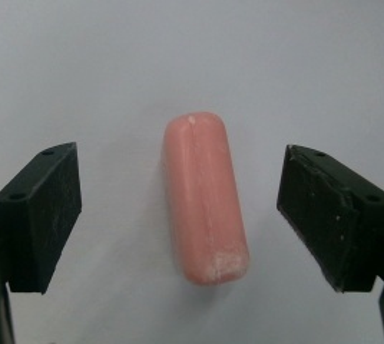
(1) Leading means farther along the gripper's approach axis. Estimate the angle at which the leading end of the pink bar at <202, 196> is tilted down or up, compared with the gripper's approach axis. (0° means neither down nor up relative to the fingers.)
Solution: Up by 59 degrees.
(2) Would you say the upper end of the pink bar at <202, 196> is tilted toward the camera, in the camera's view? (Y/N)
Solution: N
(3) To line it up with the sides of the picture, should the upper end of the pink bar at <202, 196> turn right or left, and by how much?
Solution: Turn it right by 9 degrees.
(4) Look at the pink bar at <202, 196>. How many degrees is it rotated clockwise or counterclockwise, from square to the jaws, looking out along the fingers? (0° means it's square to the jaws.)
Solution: Counterclockwise by 8 degrees.
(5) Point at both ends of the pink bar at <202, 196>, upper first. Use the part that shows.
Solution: <189, 113> and <216, 284>
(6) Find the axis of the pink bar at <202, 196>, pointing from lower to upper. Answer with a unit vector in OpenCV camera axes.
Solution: (-0.15, -0.96, 0.23)
